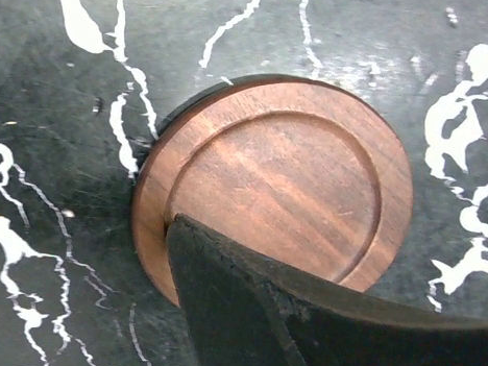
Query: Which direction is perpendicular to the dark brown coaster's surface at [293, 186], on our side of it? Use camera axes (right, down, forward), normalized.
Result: [0.22, 0.29, -0.93]
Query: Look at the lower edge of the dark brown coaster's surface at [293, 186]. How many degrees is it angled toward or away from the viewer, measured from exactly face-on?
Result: 18° away
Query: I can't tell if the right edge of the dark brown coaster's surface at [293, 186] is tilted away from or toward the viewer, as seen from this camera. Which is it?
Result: away
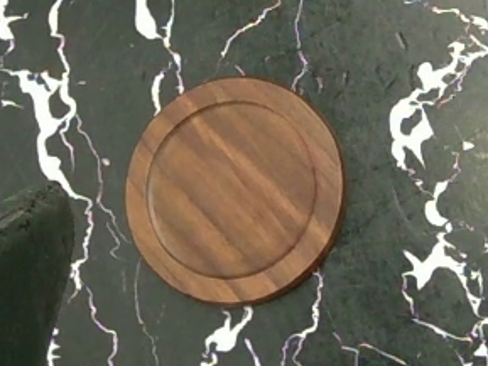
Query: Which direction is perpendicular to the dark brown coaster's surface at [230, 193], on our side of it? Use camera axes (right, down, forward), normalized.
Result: [-0.31, -0.13, -0.94]
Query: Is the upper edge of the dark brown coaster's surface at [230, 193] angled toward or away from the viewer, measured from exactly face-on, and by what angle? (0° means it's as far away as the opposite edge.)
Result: 7° away
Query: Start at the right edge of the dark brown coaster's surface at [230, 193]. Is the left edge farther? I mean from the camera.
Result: yep
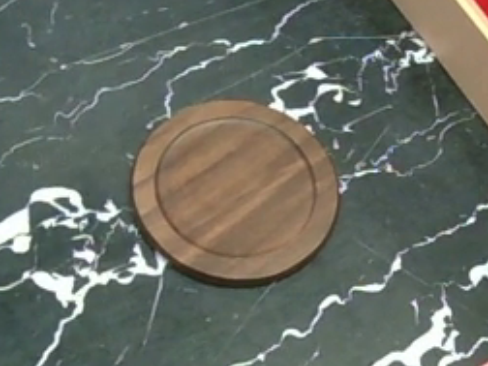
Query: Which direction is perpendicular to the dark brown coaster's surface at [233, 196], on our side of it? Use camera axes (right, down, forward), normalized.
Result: [0.08, -0.47, -0.88]
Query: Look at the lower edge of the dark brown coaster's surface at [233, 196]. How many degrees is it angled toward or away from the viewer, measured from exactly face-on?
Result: 28° toward
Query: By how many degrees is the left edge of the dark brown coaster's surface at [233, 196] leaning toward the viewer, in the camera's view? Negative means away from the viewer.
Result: 4
